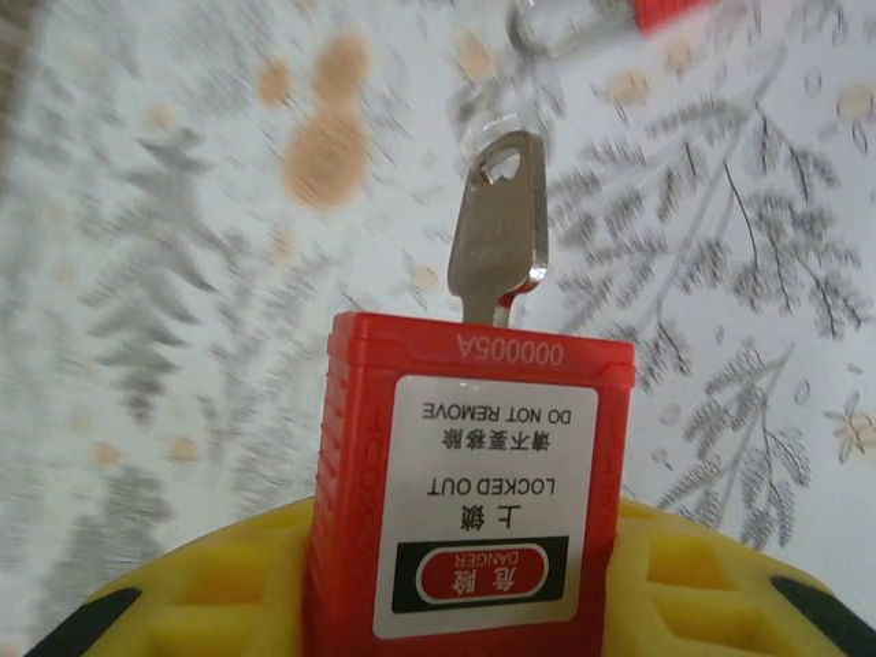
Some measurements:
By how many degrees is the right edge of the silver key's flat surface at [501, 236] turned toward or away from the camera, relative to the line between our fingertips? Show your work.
Normal (right, down, forward): x=-0.60, y=-0.35, z=-0.71
Line between the fingertips: x=1.00, y=-0.02, z=-0.02
Result: Toward by 36°.

